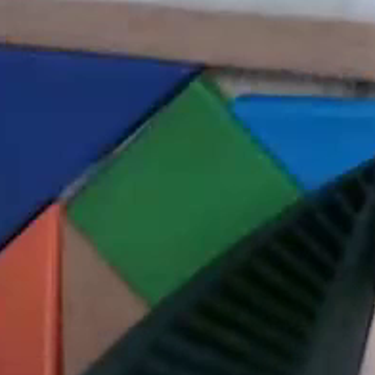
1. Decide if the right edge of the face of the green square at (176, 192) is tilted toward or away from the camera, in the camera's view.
Toward
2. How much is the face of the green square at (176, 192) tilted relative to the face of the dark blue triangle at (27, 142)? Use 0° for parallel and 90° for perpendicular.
0°
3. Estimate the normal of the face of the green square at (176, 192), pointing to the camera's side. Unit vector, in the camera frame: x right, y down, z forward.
(-0.34, 0.23, -0.91)
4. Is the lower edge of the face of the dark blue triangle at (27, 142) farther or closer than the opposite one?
Farther
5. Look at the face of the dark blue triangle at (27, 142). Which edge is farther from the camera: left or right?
Left
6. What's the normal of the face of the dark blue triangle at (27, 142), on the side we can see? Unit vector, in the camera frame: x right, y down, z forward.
(-0.34, 0.22, -0.91)
